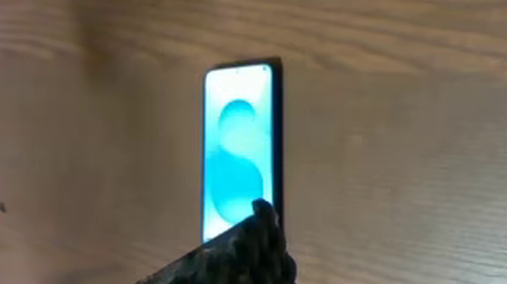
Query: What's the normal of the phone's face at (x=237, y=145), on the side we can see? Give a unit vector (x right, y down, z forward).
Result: (-0.70, 0.01, -0.72)
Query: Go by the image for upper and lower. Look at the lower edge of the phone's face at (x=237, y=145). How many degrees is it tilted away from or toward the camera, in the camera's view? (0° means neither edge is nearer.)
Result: away from the camera by 1°
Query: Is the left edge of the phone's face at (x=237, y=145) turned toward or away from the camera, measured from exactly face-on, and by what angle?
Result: away from the camera by 46°
